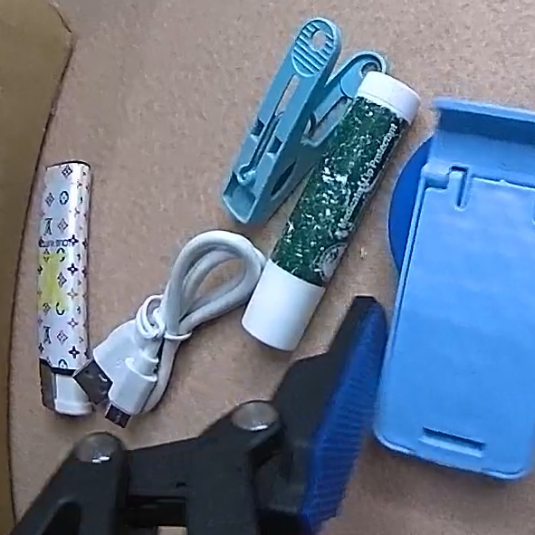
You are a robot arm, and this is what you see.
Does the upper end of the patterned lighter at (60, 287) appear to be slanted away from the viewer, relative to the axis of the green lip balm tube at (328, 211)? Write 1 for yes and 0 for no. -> 1
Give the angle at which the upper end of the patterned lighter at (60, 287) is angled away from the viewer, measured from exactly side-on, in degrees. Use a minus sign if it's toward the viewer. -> 2
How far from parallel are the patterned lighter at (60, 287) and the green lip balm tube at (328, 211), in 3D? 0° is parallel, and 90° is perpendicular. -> 29°
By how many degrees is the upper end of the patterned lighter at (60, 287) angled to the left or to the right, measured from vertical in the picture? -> 1° to the right
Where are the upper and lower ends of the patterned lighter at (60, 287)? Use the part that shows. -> (71, 159) and (64, 416)
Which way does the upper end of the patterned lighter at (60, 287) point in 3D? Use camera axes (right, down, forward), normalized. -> [0.02, -1.00, 0.09]
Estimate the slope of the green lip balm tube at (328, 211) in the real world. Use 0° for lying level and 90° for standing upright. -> 1°
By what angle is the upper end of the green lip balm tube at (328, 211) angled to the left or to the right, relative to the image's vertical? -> 27° to the right
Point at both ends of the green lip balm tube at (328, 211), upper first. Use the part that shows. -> (398, 80) and (265, 345)
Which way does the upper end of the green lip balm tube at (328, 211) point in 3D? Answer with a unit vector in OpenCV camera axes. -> [0.44, -0.88, -0.18]
